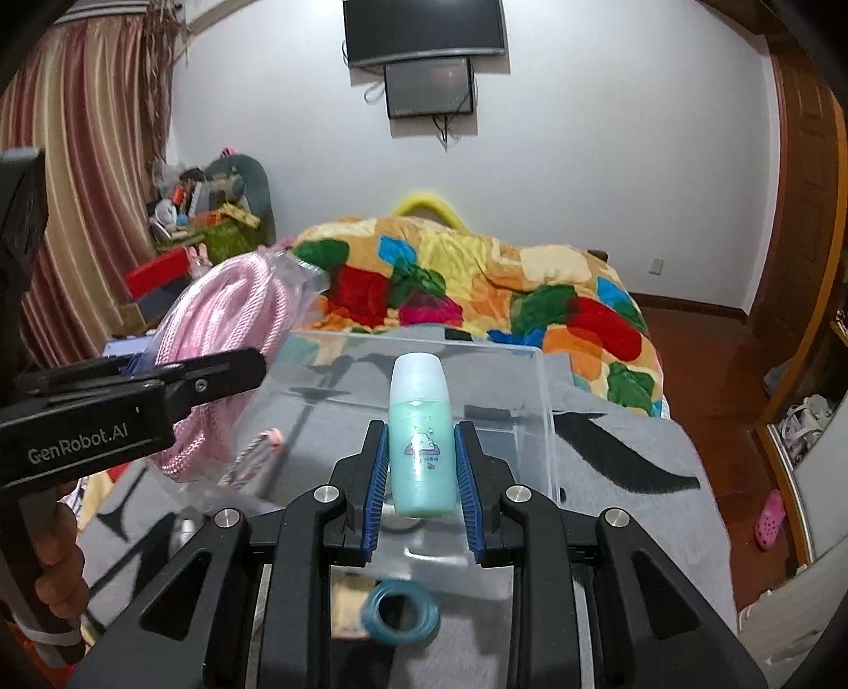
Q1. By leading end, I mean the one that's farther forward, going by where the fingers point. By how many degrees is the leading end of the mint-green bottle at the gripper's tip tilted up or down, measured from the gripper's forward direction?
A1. 36° up.

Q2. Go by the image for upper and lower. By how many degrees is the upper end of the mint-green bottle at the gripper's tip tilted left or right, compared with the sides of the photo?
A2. 3° left.

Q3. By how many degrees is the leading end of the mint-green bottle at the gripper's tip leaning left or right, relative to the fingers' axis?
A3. 3° left.

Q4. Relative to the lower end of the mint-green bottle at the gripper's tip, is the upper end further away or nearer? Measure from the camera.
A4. Further away.

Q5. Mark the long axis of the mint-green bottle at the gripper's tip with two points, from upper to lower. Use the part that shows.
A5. <416, 352> and <425, 518>

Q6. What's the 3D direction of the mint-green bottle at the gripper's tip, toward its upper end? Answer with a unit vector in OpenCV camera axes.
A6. (-0.05, -0.77, 0.64)

